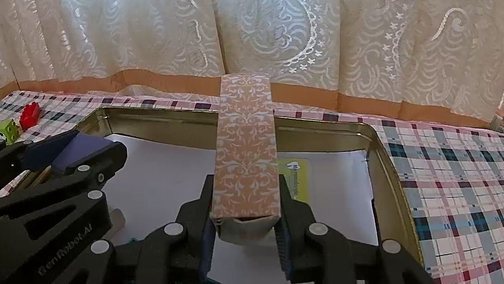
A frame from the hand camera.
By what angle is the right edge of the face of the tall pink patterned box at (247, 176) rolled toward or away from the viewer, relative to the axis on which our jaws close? toward by 5 degrees
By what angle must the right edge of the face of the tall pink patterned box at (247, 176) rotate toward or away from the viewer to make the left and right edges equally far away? turn it away from the viewer by 5 degrees
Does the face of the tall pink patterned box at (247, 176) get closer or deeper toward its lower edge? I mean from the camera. closer
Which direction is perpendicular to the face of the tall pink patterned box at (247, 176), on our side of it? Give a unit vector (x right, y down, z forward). [-0.06, -0.58, -0.81]
